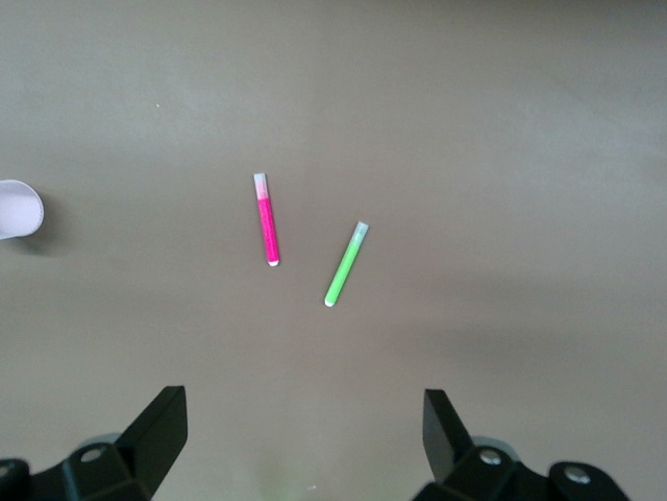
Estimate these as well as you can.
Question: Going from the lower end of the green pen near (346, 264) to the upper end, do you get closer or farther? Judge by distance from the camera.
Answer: closer

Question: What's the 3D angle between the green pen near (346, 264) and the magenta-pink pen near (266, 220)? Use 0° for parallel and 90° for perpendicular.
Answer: 32 deg

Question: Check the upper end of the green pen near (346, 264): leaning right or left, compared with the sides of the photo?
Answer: right

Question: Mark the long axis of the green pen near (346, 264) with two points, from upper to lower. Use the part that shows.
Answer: (364, 223) and (327, 306)

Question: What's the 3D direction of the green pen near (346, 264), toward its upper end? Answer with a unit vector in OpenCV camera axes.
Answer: (0.39, -0.90, -0.22)

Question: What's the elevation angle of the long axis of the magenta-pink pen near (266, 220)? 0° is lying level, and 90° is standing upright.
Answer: 2 deg

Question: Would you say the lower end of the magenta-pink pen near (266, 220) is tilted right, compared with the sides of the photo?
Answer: yes

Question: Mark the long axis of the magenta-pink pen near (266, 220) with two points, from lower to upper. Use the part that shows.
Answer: (274, 265) and (259, 173)

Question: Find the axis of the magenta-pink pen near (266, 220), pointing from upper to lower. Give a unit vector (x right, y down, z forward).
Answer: (0.15, 0.98, 0.14)

